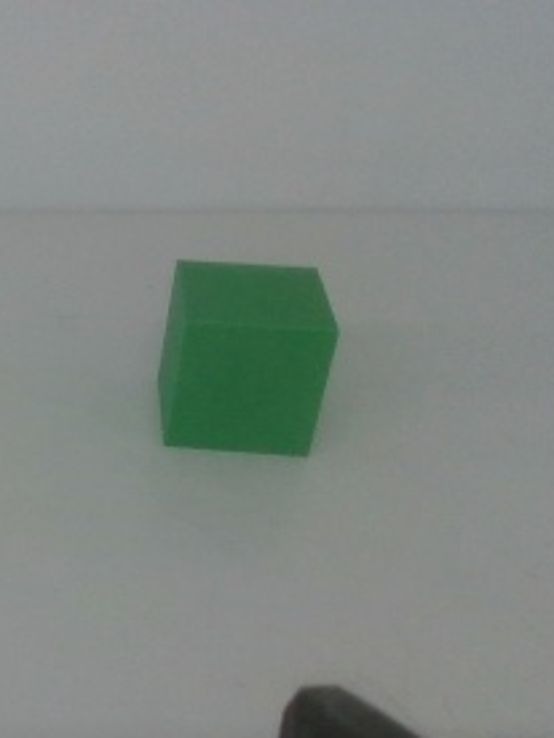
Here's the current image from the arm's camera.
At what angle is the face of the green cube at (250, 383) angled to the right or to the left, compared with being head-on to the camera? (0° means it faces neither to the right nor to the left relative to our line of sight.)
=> to the right by 4°
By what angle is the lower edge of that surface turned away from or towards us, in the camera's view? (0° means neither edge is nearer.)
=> away from us by 31°
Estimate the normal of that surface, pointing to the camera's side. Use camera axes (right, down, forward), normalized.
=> [0.08, 0.51, -0.86]
